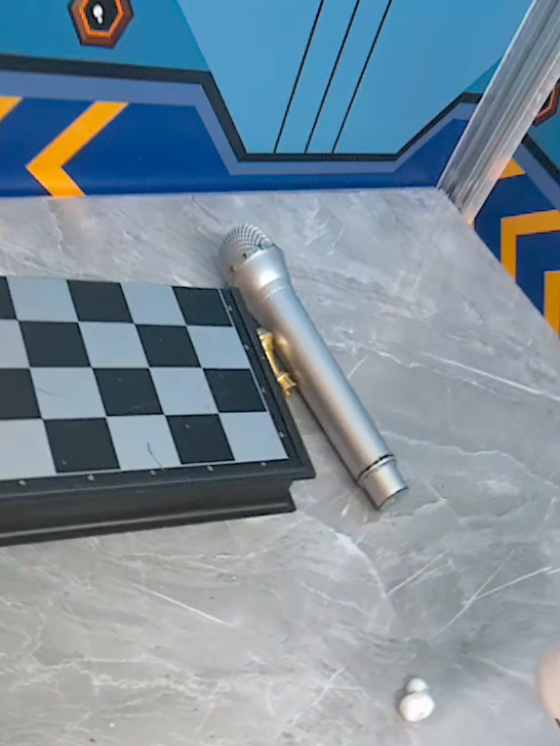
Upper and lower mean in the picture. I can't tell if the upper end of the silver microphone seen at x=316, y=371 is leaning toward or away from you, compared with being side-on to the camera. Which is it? Away from me
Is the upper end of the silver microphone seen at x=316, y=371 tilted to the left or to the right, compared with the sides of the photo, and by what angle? To the left by 30°
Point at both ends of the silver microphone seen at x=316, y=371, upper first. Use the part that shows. x=233, y=229 and x=393, y=501
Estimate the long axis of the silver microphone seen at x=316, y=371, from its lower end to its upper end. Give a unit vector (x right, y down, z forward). (-0.48, -0.76, 0.43)
